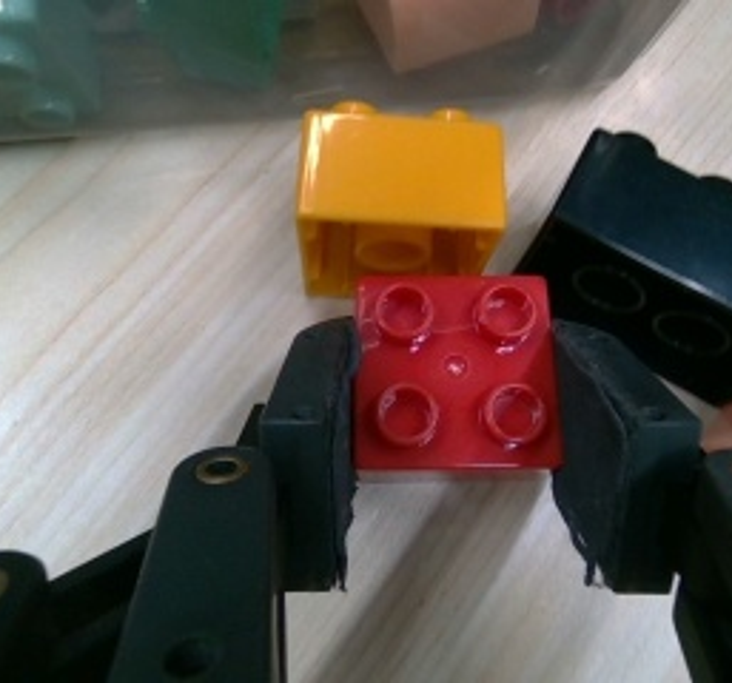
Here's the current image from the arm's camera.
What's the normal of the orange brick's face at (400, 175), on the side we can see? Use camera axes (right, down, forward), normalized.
(0.02, -0.26, -0.97)
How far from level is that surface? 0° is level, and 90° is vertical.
2 deg
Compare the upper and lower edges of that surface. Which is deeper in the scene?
the upper edge
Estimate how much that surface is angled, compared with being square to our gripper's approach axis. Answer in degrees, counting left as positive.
-5
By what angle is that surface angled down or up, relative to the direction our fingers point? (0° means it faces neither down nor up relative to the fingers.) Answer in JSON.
{"direction": "up", "degrees": 33}
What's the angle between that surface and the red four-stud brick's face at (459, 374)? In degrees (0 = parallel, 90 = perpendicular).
2 deg
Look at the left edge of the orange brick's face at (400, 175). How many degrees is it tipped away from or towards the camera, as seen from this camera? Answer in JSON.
{"direction": "towards", "degrees": 5}
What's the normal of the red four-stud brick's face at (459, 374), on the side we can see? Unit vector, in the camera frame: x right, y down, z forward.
(-0.01, -0.26, -0.97)
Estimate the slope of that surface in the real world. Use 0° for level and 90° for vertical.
4 deg
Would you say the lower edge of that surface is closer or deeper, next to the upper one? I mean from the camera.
closer
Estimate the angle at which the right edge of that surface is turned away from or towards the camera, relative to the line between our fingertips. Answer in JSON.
{"direction": "away", "degrees": 2}
